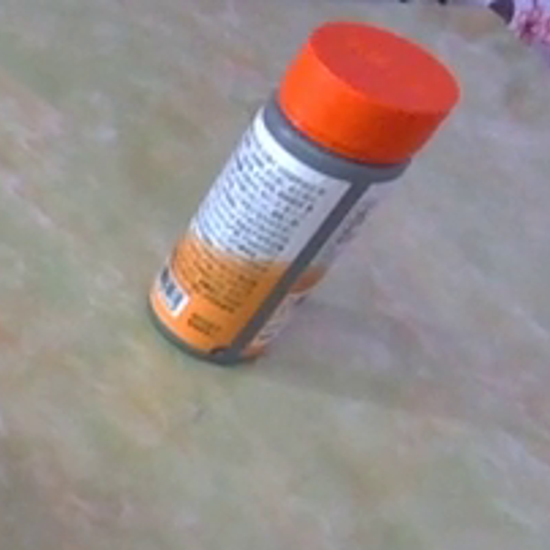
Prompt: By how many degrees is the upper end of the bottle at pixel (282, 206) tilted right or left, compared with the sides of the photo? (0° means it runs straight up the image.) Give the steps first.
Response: Ends: upper (405, 40); lower (180, 346)
Result: Right by 36°.

